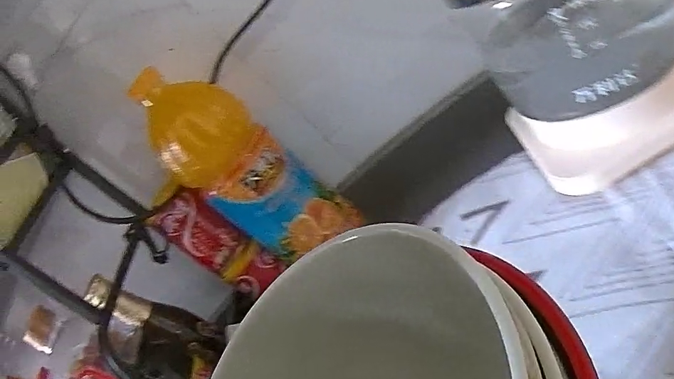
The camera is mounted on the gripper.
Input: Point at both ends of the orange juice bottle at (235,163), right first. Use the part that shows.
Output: (339,252) and (137,76)
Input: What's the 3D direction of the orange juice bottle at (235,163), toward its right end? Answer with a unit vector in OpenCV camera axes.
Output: [0.71, 0.64, 0.27]
